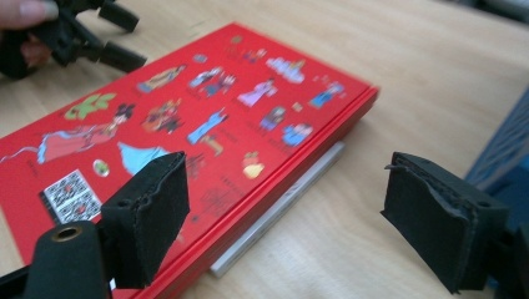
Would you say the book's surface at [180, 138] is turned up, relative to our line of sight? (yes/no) yes
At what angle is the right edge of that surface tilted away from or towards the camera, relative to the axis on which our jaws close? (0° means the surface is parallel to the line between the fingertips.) 3° towards
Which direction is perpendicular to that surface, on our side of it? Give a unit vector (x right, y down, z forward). x=-0.05, y=-0.62, z=-0.78
